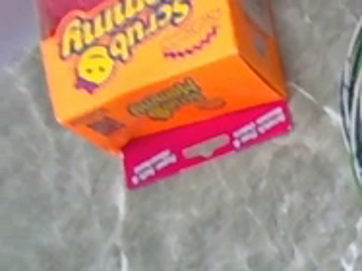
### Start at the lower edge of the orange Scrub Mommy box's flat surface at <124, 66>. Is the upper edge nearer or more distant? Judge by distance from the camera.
More distant.

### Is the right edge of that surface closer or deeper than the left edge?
Closer.

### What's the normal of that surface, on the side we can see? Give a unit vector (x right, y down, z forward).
x=-0.61, y=-0.40, z=-0.68

